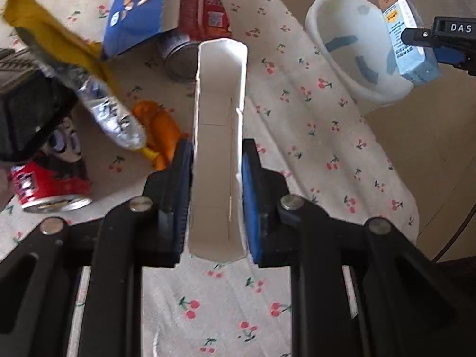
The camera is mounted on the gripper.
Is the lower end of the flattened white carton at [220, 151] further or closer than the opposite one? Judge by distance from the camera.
closer
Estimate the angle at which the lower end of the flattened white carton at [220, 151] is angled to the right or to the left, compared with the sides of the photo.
to the left by 3 degrees
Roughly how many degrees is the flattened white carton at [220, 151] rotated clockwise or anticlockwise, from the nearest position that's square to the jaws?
clockwise by 4 degrees
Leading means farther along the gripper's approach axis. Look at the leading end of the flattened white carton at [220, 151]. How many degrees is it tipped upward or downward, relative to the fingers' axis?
upward by 46 degrees
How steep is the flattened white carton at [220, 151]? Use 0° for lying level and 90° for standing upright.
4 degrees
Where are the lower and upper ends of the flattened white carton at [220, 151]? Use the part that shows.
[214, 262] and [224, 38]
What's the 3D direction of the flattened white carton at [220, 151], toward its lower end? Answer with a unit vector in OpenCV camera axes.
x=-0.02, y=0.99, z=-0.16
